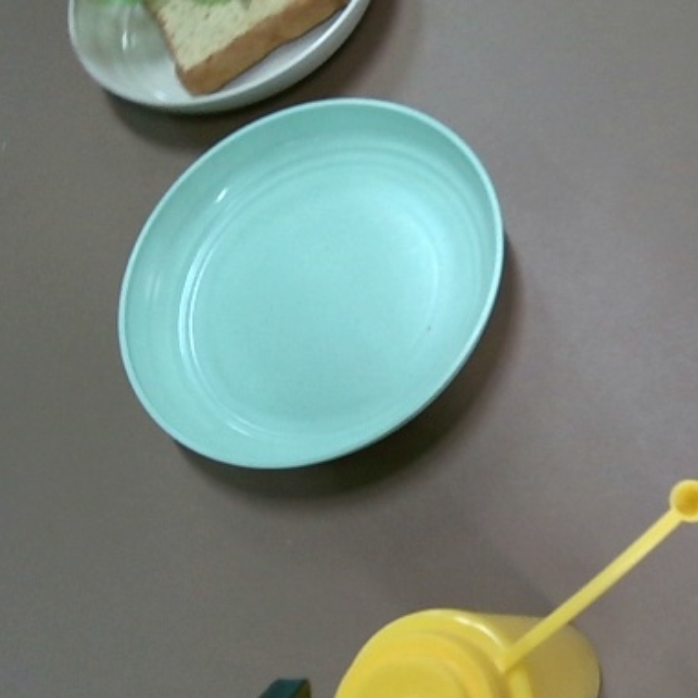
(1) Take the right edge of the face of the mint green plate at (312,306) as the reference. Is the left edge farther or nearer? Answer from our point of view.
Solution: farther
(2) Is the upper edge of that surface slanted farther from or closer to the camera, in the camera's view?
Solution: farther
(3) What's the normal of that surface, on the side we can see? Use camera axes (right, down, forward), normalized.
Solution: [-0.42, -0.40, -0.82]
